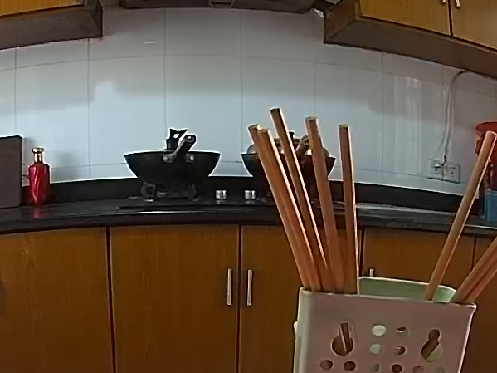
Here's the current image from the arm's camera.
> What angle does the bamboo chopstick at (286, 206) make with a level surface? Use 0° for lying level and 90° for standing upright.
61 degrees
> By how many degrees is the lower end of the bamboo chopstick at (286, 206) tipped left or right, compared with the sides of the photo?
19 degrees right
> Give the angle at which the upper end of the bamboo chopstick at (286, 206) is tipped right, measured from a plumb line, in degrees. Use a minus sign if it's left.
-20
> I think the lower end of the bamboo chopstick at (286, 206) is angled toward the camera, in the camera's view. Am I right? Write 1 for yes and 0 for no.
0
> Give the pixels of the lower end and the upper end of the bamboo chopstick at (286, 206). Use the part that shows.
(313, 290) and (256, 124)
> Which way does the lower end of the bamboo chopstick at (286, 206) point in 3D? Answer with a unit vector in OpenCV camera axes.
x=0.32, y=0.88, z=0.36
